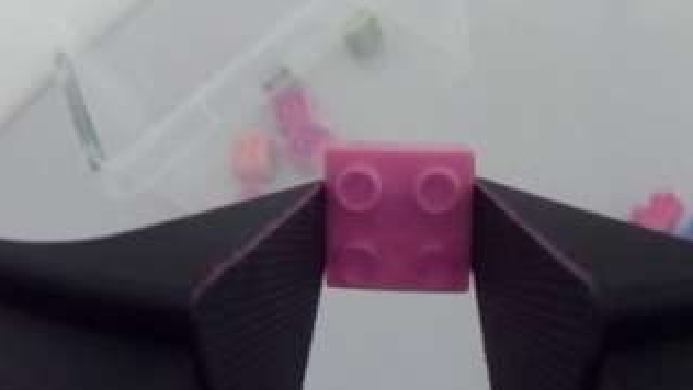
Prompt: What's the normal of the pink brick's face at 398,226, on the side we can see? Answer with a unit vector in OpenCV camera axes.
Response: x=-0.15, y=0.23, z=-0.96

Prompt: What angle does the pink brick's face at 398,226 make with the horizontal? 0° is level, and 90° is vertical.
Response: 39 deg

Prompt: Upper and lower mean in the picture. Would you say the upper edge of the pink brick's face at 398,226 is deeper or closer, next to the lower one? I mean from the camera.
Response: Closer

